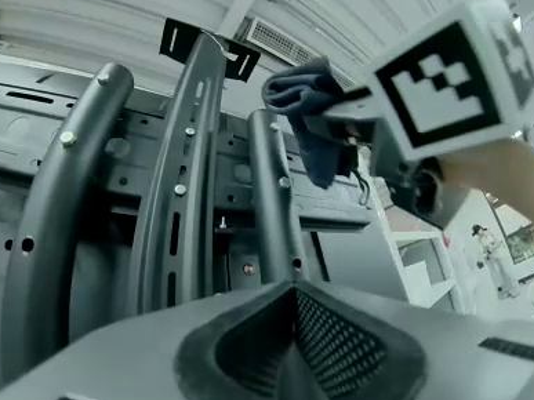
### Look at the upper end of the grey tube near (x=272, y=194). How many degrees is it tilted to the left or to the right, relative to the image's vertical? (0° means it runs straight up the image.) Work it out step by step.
Ends: upper (x=260, y=110); lower (x=285, y=280)
Result: To the left by 8 deg.

